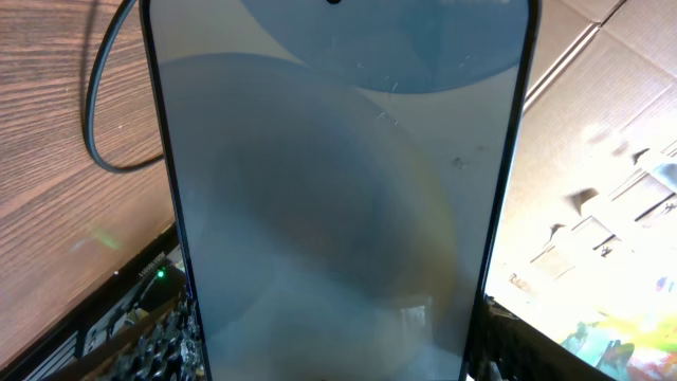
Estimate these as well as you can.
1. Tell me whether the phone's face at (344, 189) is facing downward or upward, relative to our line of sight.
Downward
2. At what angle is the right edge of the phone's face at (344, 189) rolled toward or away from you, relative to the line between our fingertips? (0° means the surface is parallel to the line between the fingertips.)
Toward me by 3°
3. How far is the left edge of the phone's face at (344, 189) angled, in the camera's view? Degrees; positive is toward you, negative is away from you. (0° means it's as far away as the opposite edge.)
-2
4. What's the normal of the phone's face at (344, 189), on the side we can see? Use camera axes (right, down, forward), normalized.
x=-0.05, y=0.35, z=-0.94
